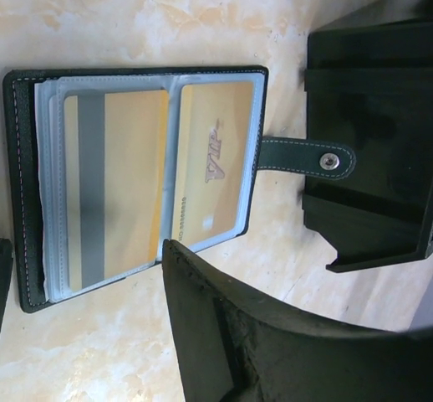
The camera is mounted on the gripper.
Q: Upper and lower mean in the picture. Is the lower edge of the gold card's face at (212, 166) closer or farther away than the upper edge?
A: farther away
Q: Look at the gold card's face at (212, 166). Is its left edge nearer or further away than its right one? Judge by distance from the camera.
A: nearer
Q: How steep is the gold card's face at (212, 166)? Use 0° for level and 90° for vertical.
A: 2°
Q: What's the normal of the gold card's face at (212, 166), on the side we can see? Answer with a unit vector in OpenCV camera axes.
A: [0.79, 0.26, -0.56]
